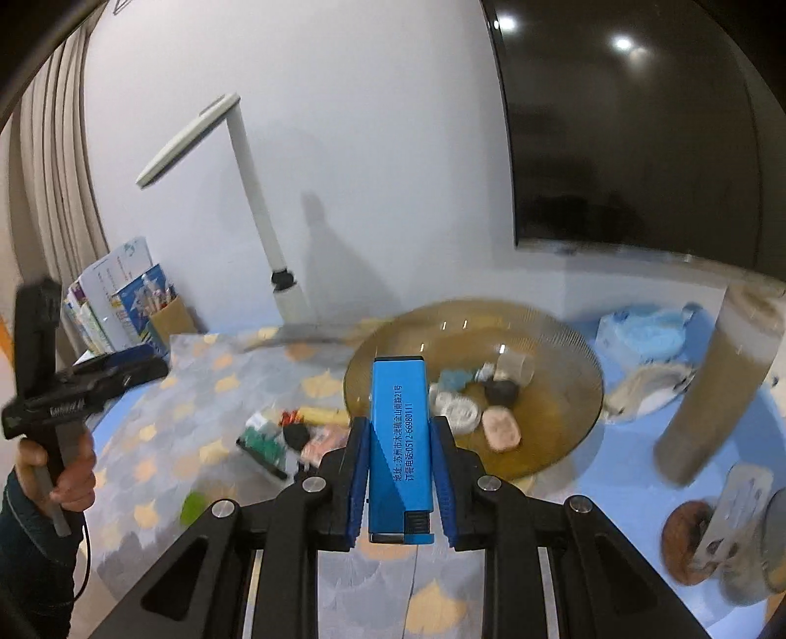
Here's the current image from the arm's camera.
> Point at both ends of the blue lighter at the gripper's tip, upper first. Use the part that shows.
x=402, y=356 and x=398, y=543
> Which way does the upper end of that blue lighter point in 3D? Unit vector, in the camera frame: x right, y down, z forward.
x=0.03, y=-0.75, z=0.66
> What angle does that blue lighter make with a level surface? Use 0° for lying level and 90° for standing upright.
18°.
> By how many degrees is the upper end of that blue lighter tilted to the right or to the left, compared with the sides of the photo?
Right by 1°.
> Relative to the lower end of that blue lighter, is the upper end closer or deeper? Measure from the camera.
Deeper.
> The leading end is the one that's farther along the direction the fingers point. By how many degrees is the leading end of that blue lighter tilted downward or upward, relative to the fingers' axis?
Up by 39°.
